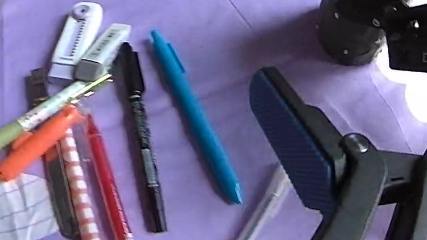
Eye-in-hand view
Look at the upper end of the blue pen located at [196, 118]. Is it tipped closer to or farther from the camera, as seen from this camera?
farther from the camera

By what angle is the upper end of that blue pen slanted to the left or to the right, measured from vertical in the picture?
26° to the left

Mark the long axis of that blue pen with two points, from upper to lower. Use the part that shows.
[153, 30] and [238, 204]

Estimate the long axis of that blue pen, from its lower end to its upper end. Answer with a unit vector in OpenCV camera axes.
[-0.43, -0.82, 0.36]

